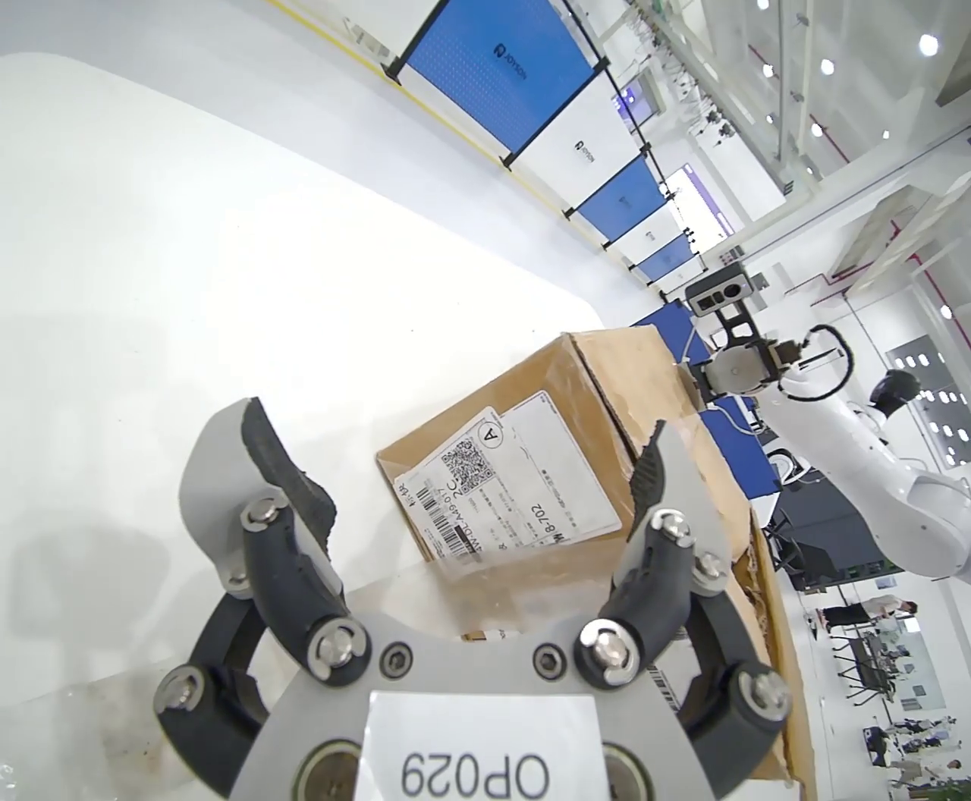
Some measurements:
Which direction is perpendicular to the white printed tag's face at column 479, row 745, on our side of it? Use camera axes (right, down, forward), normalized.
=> [0.07, -0.77, -0.64]
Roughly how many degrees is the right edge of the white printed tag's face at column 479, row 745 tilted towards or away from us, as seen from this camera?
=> Away by 3 deg.
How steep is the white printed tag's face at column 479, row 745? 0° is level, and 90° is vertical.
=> 43 deg.
